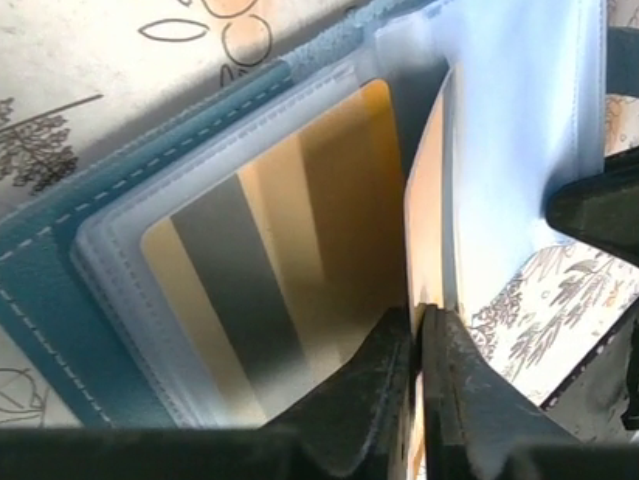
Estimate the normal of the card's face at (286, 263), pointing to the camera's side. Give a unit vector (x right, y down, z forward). (0.65, 0.35, -0.67)
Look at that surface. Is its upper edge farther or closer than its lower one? Closer
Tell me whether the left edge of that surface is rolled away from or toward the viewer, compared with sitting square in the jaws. Toward the viewer
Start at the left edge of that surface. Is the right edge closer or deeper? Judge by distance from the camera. Deeper
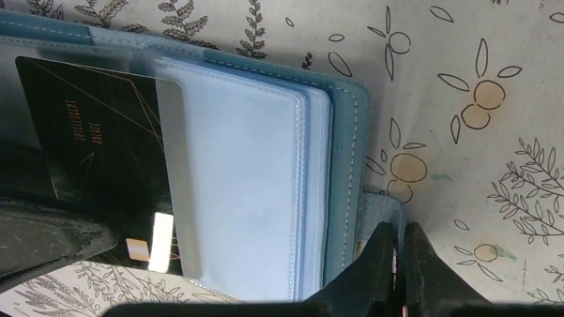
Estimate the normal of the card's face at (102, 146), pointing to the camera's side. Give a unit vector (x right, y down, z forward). (-0.34, 0.44, -0.83)
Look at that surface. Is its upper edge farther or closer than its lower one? Closer
